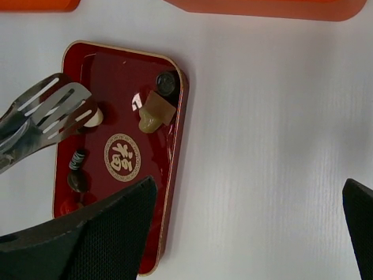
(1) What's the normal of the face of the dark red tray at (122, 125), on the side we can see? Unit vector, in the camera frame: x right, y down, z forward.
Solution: [-0.58, 0.08, -0.81]
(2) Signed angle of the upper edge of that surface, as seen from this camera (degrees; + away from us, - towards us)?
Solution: -4
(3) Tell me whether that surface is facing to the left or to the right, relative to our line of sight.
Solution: To the left.
